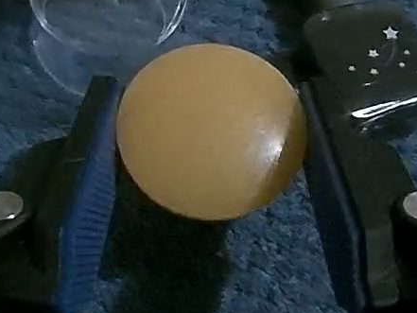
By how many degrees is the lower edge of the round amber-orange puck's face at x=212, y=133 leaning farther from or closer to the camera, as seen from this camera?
Closer to the camera by 17 degrees
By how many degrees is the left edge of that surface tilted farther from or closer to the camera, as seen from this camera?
Closer to the camera by 4 degrees
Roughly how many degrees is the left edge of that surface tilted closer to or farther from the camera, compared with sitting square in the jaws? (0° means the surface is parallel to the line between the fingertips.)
Closer to the camera by 3 degrees
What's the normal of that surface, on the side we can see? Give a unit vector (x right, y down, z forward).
(0.06, -0.25, -0.97)
